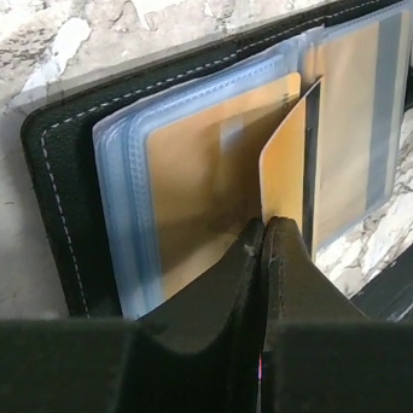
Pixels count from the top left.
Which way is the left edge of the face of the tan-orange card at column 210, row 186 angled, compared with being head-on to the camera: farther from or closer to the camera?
Closer to the camera.
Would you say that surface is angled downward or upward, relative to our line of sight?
Downward.
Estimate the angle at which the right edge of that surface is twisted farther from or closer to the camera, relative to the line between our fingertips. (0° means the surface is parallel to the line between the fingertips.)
Farther from the camera by 48°.
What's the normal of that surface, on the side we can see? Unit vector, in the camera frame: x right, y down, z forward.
x=0.65, y=0.39, z=-0.66
